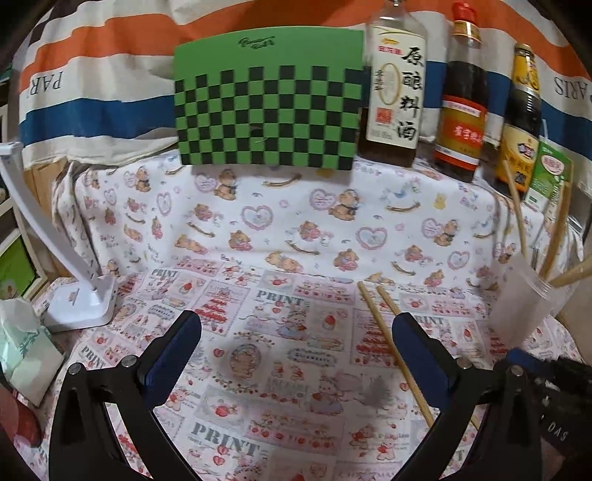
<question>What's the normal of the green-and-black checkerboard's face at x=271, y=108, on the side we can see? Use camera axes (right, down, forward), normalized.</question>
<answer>x=-0.13, y=0.57, z=-0.81</answer>
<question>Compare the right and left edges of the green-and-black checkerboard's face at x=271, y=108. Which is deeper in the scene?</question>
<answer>left</answer>
